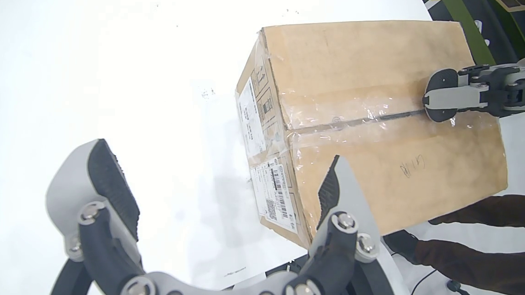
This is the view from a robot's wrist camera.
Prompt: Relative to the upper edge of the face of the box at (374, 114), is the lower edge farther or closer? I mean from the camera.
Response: closer

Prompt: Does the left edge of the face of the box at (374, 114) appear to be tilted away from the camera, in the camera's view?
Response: no

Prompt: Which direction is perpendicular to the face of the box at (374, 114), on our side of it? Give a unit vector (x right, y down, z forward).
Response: x=0.31, y=-0.14, z=-0.94

